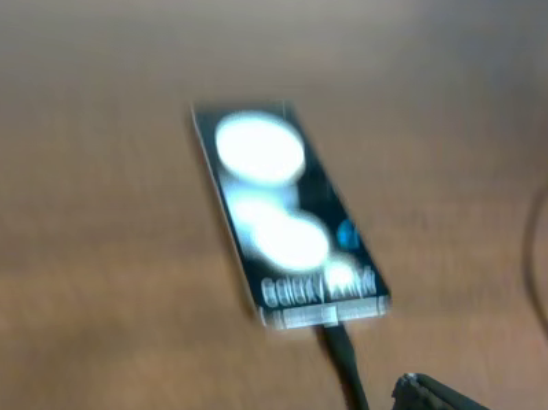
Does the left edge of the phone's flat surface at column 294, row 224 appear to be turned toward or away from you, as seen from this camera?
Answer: toward
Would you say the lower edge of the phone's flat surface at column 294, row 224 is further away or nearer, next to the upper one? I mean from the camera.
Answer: nearer
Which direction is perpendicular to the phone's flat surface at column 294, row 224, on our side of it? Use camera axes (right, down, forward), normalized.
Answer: [0.24, -0.67, -0.70]
